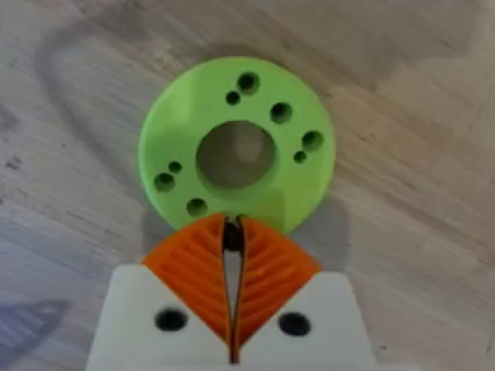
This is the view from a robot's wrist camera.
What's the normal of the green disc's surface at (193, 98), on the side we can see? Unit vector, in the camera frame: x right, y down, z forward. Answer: [0.09, 0.35, -0.93]
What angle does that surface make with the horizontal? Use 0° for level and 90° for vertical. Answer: 2°
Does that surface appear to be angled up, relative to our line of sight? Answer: no
